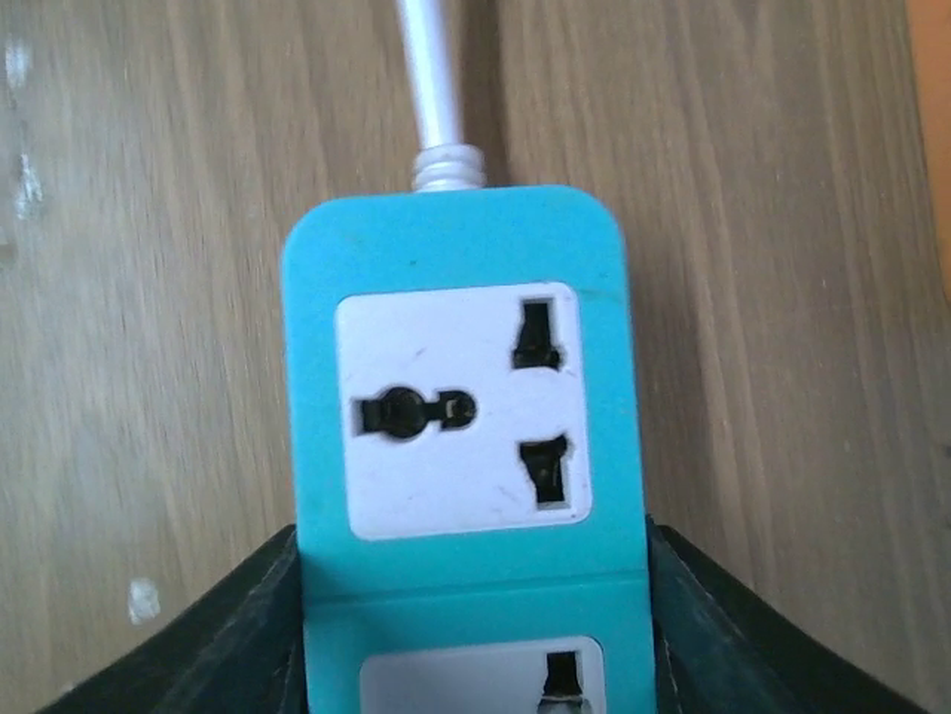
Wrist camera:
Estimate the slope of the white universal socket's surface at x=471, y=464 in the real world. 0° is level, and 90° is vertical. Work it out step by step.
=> Normal (right, down, forward): x=0.02, y=-0.06, z=-1.00
Up: x=0.02, y=-0.03, z=-1.00
Result: 1°
